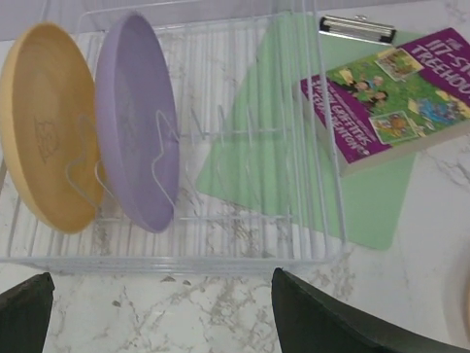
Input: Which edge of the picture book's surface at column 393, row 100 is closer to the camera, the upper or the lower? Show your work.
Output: Normal (right, down, forward): x=-0.01, y=-0.54, z=-0.84
Result: Lower.
